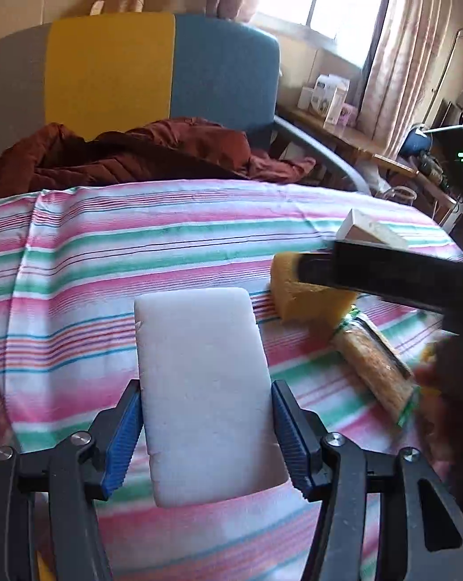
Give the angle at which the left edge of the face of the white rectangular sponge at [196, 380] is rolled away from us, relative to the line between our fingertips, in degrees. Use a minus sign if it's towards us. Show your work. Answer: Normal (right, down, forward): x=0.18, y=-0.52, z=-0.84
Line between the fingertips: x=0.99, y=0.01, z=0.10
Result: -5
